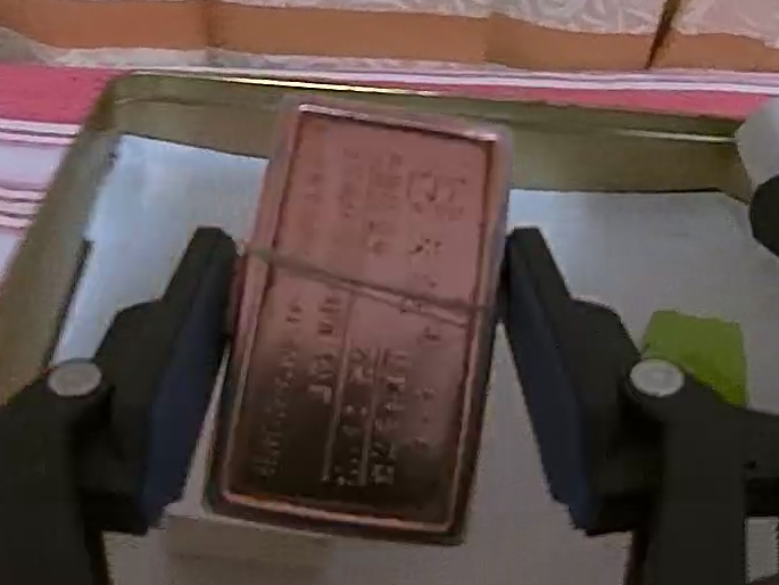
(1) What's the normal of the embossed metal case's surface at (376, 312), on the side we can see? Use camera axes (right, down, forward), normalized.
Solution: x=0.10, y=-0.23, z=-0.97
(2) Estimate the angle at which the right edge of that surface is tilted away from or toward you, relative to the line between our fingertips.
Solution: 3° away from me.
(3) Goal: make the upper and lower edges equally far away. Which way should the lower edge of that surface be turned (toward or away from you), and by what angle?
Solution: Turn it 12° away from me.
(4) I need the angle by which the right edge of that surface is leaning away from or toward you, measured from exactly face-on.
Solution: 5° away from me.
